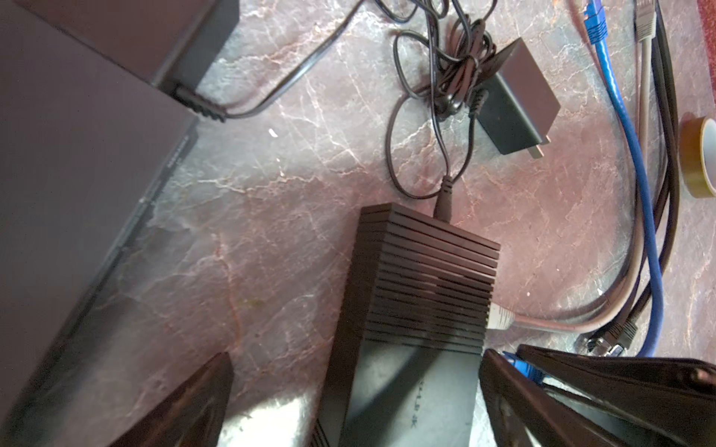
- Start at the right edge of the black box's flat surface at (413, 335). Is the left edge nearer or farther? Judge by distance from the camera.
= Nearer.
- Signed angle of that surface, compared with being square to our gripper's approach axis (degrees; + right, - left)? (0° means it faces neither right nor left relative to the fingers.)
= 26
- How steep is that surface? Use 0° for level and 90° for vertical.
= 1 degree.
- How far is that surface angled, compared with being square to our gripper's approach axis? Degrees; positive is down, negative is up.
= -29
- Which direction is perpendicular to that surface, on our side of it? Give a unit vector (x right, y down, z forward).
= (0.41, -0.03, -0.91)
